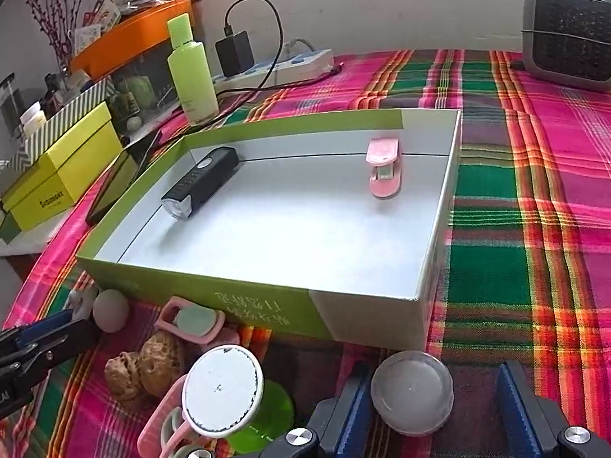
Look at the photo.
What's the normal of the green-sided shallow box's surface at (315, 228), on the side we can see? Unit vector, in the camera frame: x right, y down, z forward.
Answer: (-0.31, -0.72, -0.62)
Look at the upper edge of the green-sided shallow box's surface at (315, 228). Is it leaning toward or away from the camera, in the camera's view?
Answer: away
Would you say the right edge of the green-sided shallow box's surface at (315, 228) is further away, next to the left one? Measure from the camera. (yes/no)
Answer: no
